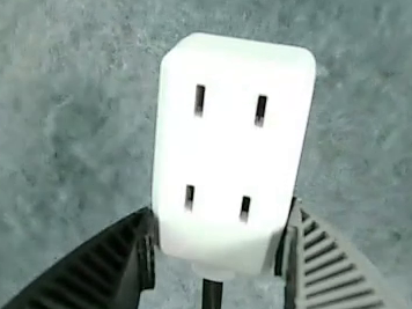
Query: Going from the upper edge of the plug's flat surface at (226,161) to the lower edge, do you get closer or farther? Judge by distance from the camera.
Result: farther
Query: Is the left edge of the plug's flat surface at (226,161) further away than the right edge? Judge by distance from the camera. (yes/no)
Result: yes
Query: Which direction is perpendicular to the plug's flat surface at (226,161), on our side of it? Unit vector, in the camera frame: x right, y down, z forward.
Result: (-0.19, 0.46, -0.87)
